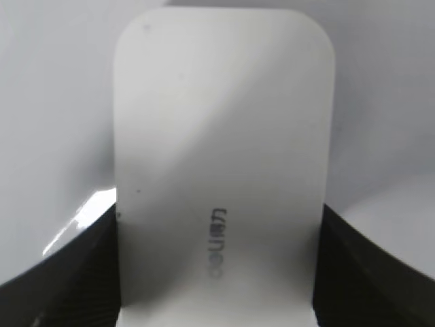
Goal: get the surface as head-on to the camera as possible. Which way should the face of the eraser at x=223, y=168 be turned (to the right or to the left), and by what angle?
turn it 2° left
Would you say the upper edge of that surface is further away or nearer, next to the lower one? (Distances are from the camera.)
nearer
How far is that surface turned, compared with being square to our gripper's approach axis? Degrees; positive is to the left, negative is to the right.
0
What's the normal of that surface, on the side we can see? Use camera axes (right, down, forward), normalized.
(0.02, 0.20, -0.98)
